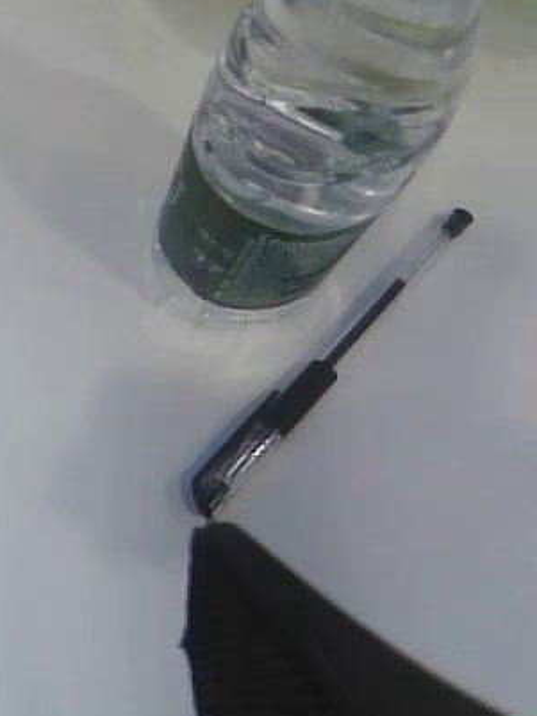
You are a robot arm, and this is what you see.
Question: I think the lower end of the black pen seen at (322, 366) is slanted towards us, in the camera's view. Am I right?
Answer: Yes

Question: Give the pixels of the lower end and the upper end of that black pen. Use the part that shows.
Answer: (195, 509) and (463, 208)

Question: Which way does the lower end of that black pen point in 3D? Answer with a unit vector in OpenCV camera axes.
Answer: [-0.57, 0.67, -0.47]

